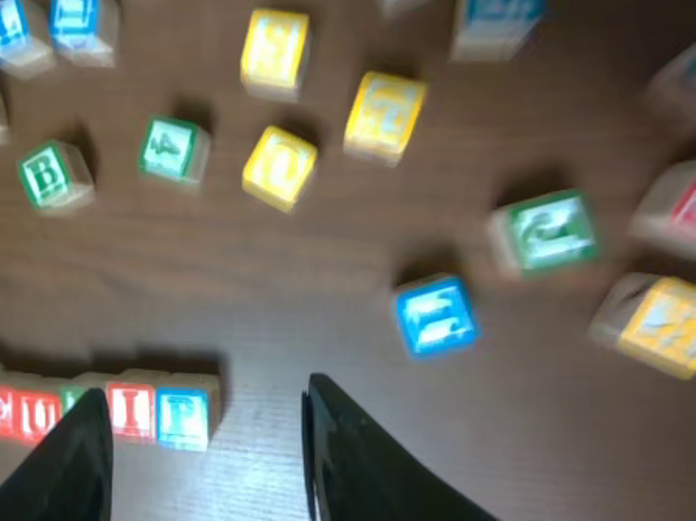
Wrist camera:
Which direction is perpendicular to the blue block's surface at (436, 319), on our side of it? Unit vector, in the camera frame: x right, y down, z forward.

(-0.02, 0.05, -1.00)

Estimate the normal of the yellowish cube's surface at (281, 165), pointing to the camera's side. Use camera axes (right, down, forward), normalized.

(0.00, 0.06, -1.00)

